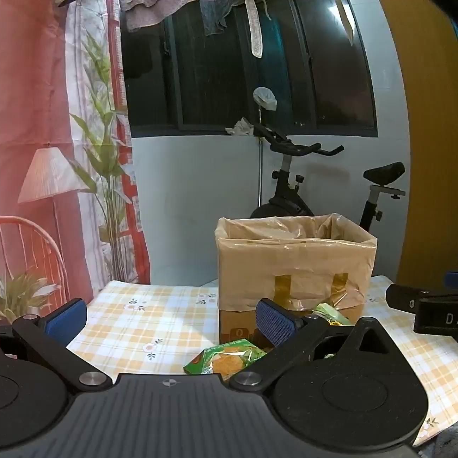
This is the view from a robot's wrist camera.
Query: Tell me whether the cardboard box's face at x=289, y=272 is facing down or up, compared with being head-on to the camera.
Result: down
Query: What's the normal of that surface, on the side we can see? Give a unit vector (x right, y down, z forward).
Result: x=-0.01, y=0.26, z=-0.96
